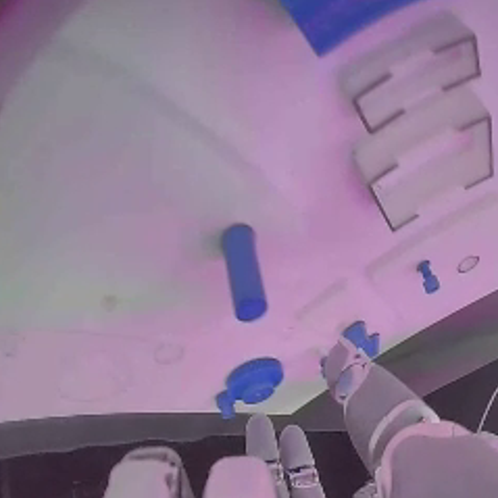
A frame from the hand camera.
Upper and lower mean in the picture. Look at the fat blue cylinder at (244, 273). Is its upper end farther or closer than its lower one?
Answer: Farther.
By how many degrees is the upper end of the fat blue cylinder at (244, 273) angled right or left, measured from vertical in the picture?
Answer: 12 deg left.
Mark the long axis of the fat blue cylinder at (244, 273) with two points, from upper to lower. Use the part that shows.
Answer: (234, 225) and (254, 320)
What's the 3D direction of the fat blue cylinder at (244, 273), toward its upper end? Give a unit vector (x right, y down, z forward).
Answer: x=-0.19, y=-0.65, z=0.74
